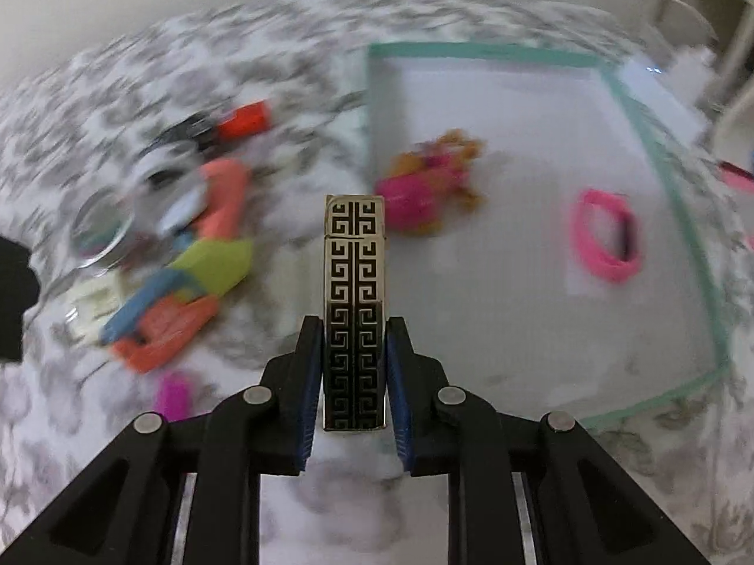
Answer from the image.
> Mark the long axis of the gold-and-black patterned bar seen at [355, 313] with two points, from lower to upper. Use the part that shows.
[353, 430] and [357, 195]
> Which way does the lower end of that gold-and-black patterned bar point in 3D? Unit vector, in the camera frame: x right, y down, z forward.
x=-0.01, y=1.00, z=-0.04
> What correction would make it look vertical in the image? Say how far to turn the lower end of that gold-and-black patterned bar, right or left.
turn it 1 degree right
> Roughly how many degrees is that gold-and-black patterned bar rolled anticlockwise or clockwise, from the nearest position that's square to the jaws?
1 degree clockwise
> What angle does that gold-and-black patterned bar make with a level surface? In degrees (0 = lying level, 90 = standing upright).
18 degrees
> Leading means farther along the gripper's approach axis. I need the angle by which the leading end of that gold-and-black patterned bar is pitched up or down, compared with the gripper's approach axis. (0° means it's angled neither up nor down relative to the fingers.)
65 degrees up
